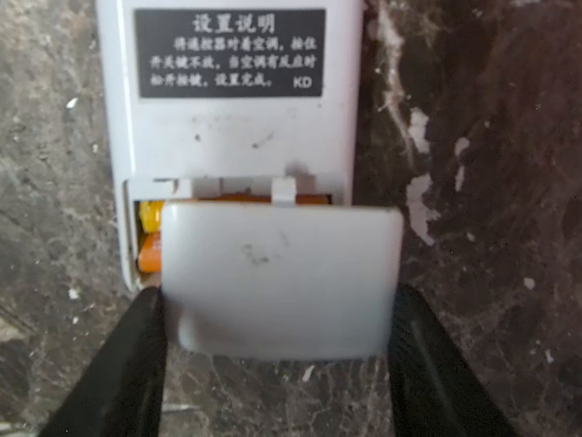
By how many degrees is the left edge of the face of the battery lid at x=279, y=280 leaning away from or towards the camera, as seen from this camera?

Towards the camera by 1 deg.

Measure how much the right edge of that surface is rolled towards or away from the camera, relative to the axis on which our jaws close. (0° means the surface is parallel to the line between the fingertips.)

0 deg.

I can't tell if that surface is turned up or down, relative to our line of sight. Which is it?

Down.

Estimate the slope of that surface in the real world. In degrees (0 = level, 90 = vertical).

6 deg.

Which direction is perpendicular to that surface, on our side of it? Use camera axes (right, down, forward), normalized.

[0.04, 0.49, -0.87]

